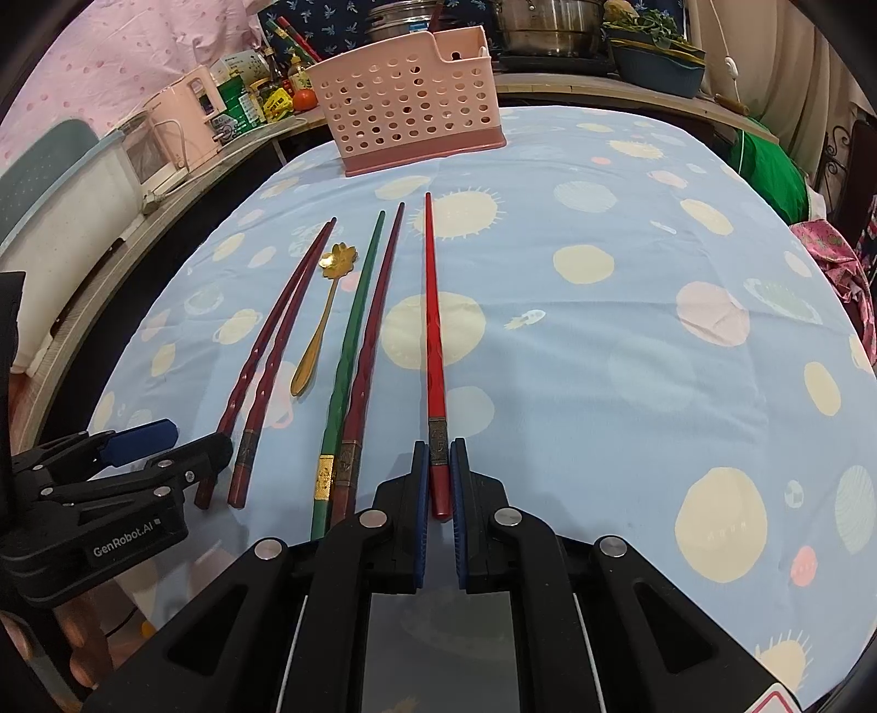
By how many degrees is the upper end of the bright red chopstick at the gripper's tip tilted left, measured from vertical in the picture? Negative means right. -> 3
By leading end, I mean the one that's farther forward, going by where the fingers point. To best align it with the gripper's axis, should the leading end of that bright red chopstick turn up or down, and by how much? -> Turn it down by 38°.
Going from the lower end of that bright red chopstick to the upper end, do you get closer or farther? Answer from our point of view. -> Farther.
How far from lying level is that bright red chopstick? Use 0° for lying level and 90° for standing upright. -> 2°.
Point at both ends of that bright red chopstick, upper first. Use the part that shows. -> (427, 193) and (442, 522)
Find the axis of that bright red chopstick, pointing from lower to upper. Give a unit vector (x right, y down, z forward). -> (-0.04, -0.77, 0.63)
